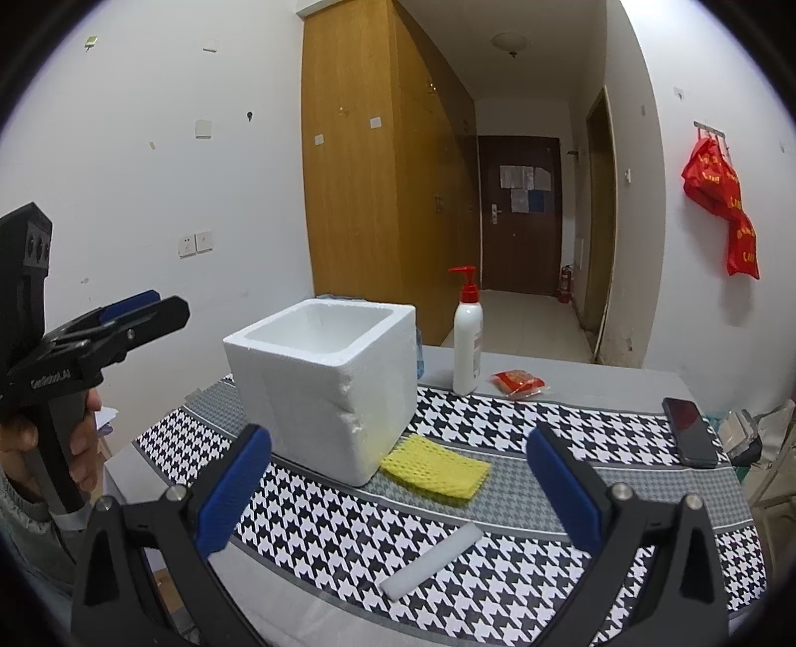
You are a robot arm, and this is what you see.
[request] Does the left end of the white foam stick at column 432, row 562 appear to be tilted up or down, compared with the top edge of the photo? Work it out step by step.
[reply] Ends: left column 384, row 593; right column 477, row 526
Result: Down.
